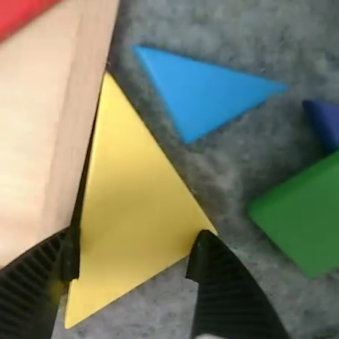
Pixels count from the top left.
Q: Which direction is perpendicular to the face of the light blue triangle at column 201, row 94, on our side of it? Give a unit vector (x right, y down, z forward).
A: [0.21, 0.27, -0.94]
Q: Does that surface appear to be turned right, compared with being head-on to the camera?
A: yes
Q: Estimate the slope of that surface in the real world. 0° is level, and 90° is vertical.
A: 0 degrees
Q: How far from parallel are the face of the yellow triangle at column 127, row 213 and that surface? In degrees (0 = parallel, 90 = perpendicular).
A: 1 degree
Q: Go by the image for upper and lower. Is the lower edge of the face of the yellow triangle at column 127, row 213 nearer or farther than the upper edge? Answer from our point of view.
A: farther
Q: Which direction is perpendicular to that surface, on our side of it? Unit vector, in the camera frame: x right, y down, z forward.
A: [0.22, 0.27, -0.94]
